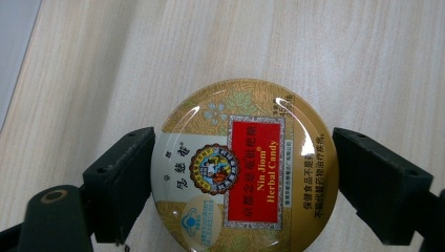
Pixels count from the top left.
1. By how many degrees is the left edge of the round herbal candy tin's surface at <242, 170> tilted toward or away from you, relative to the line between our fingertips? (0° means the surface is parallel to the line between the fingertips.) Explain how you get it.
Normal (right, down, forward): x=0.01, y=-0.09, z=-1.00
Line between the fingertips: x=1.00, y=0.00, z=0.00
Result: 0 deg
